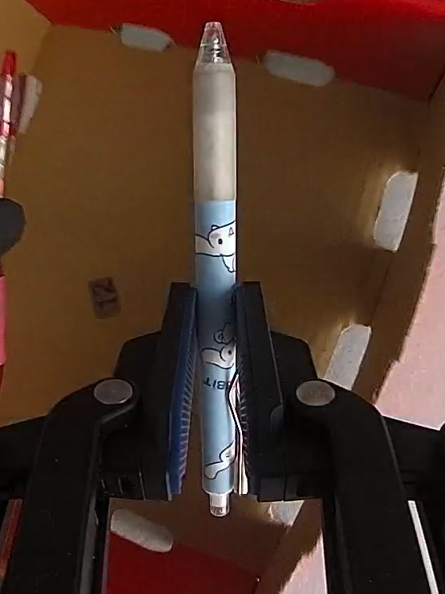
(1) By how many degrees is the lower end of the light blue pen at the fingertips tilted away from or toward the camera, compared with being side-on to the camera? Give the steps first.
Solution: Ends: lower x=218, y=515; upper x=215, y=22
Axis, upper to lower (right, down, forward): (0.00, 0.96, 0.26)
Result: 16 degrees away
